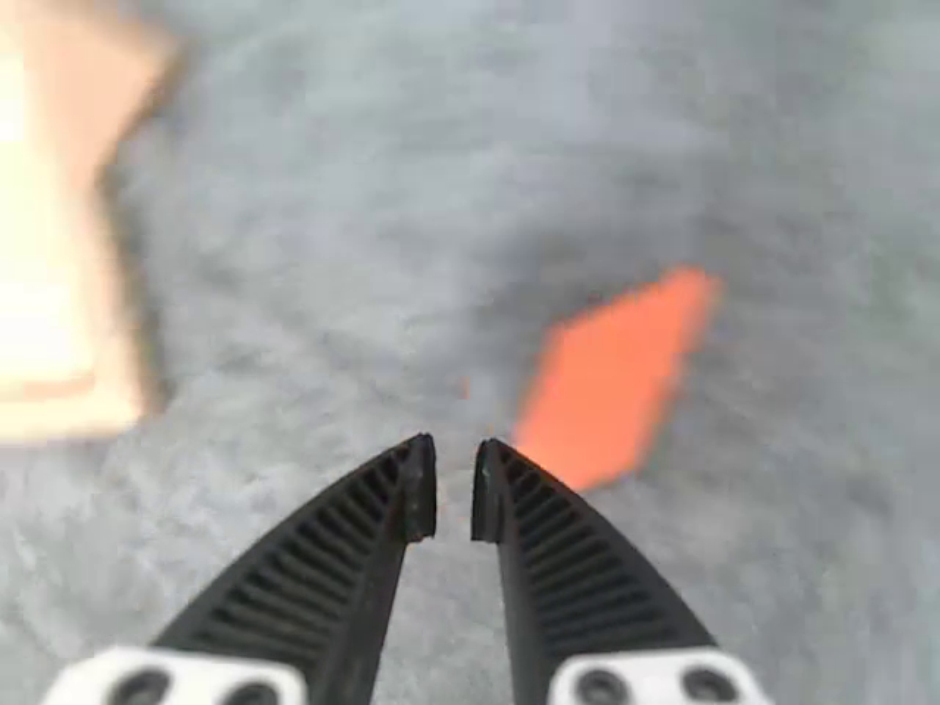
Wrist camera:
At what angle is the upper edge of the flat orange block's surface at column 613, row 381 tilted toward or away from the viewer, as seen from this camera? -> Toward the viewer by 10 deg
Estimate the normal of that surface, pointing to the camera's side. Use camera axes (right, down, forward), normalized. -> [-0.01, 0.13, -0.99]
